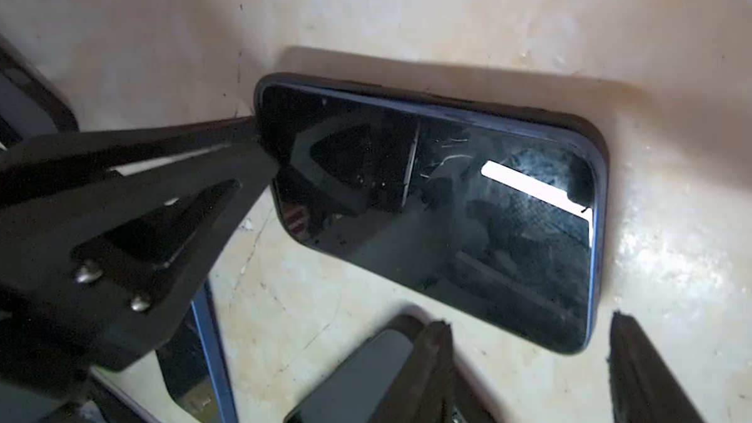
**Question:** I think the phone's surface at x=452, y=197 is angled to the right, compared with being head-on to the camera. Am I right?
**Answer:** No.

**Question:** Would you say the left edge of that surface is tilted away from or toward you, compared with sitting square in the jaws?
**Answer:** Away.

